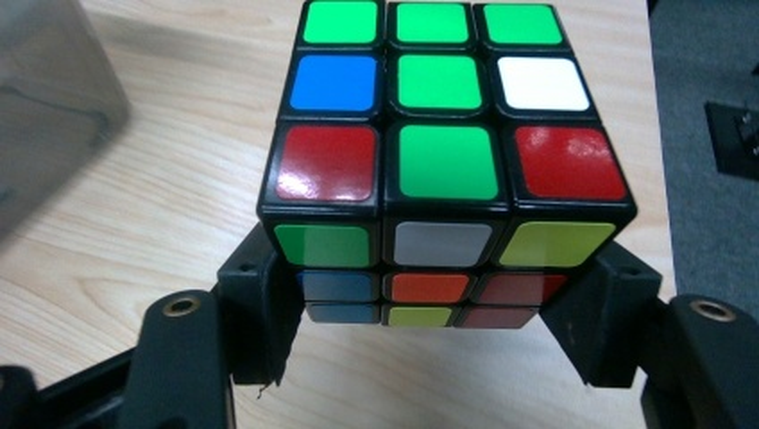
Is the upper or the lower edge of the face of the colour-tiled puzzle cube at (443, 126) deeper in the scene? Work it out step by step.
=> Normal (right, down, forward): [-0.02, -0.50, -0.87]
Result: Upper
